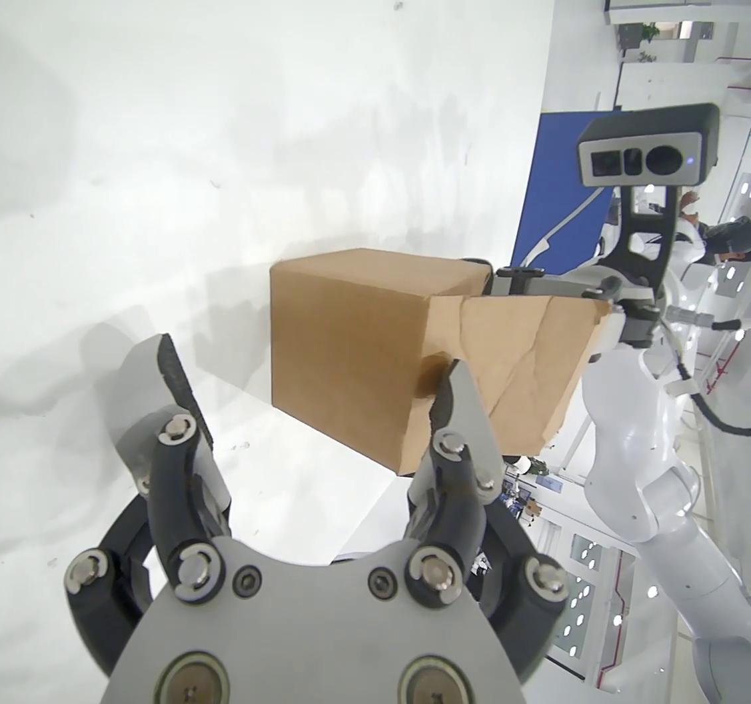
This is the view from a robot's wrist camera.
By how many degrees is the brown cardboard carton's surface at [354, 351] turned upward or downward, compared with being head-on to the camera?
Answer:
down by 18 degrees
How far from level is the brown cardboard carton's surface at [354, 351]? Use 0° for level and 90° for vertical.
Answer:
89 degrees
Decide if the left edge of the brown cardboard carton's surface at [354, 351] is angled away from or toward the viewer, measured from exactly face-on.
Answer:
away
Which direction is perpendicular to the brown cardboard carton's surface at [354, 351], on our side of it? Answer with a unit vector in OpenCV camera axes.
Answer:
(-0.53, 0.25, -0.81)
